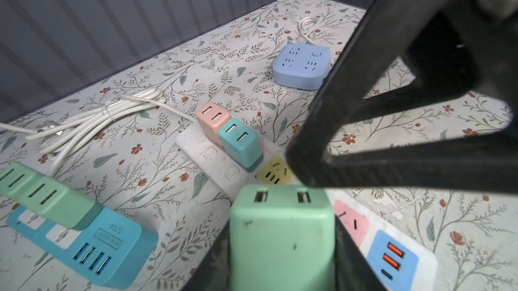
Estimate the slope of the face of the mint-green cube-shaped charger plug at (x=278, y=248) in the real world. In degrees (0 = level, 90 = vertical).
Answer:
43°
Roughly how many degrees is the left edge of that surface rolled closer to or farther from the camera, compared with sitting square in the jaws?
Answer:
farther from the camera by 2°
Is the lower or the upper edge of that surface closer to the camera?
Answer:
the upper edge
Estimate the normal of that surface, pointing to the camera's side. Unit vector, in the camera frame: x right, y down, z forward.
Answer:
(-0.14, 0.15, -0.98)
